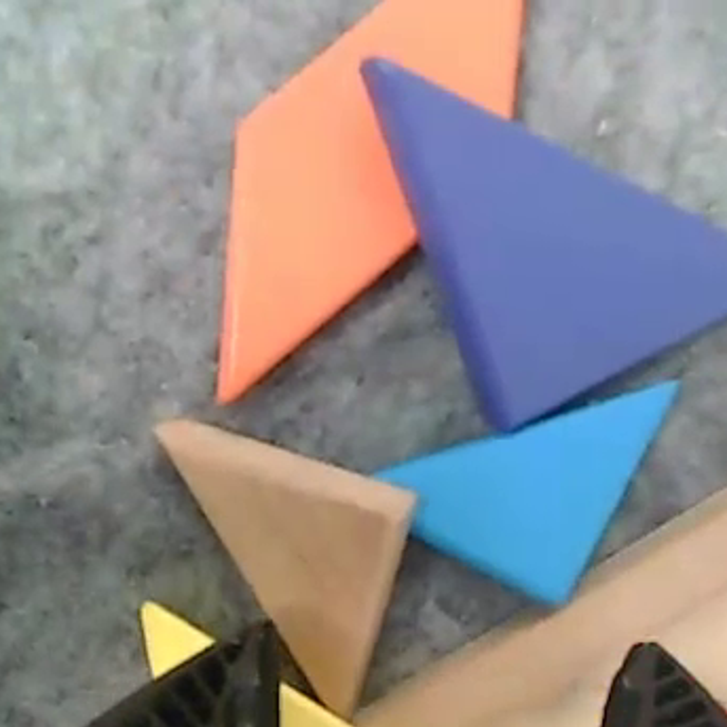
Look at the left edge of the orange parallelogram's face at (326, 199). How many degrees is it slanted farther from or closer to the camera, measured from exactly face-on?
Closer to the camera by 4 deg
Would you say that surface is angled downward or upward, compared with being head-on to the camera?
Upward
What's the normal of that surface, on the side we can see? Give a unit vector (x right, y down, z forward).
(0.11, -0.08, -0.99)
